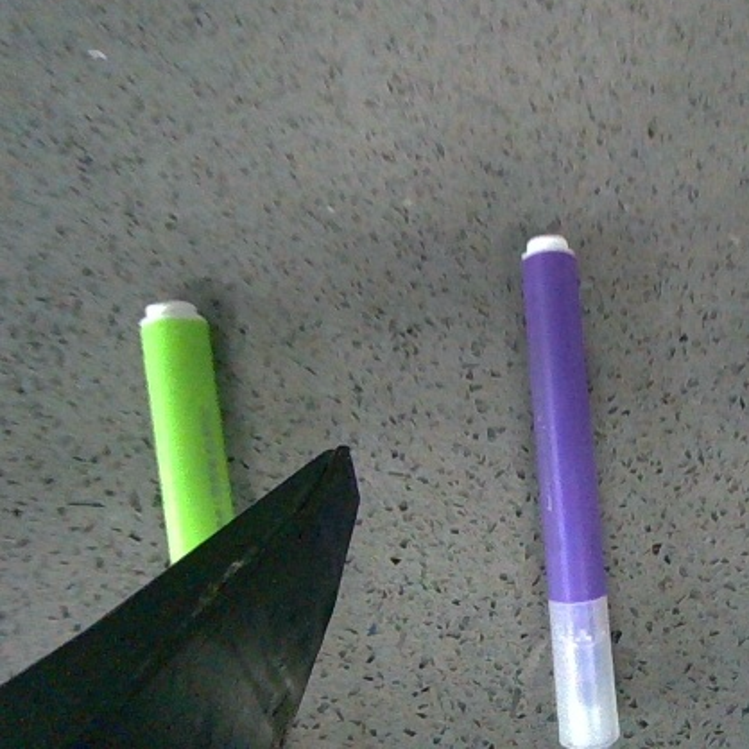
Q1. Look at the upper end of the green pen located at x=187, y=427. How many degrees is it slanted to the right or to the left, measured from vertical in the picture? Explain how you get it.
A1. Ends: upper x=171, y=301; lower x=205, y=554
Result: 8° to the left

